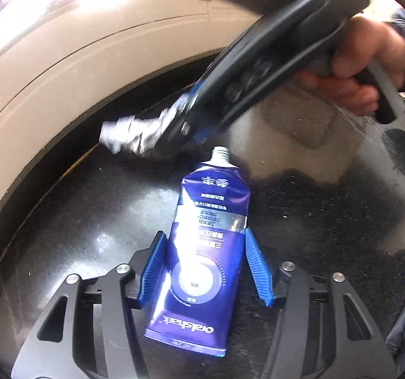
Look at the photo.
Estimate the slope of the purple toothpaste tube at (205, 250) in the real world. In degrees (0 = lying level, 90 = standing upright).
4°
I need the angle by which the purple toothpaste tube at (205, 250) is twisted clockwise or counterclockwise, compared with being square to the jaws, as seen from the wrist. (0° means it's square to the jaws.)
clockwise by 13°
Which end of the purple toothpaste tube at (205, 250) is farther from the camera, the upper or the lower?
upper
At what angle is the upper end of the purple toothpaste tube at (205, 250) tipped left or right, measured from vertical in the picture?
right by 10°
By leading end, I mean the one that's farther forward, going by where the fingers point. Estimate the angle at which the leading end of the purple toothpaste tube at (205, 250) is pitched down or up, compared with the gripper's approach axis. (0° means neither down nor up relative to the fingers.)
up by 49°
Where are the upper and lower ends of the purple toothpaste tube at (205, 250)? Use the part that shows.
(221, 146) and (185, 352)
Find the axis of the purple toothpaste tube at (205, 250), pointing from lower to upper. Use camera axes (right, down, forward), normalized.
x=0.17, y=-0.89, z=0.43
